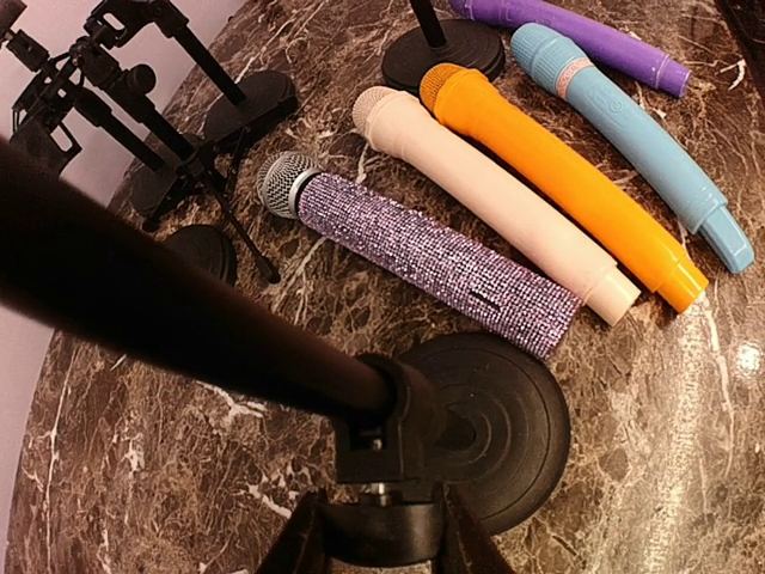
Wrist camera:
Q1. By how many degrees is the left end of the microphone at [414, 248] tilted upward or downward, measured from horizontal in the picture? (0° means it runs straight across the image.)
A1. 29° upward

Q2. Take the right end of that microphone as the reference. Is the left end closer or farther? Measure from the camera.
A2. farther

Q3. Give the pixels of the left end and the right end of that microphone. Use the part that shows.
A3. [260, 168] and [564, 334]

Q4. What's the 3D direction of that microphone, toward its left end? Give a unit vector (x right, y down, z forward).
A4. [-0.76, -0.47, 0.44]

